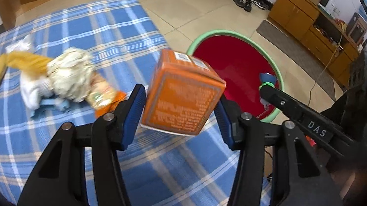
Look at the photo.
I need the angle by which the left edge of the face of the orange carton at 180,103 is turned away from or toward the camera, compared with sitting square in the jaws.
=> toward the camera by 2°
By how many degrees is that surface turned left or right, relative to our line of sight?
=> right by 4°
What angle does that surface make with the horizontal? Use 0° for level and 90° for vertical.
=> 55°
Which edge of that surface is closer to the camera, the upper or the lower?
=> the upper edge
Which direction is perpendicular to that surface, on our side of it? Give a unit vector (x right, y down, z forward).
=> x=0.08, y=0.52, z=-0.85
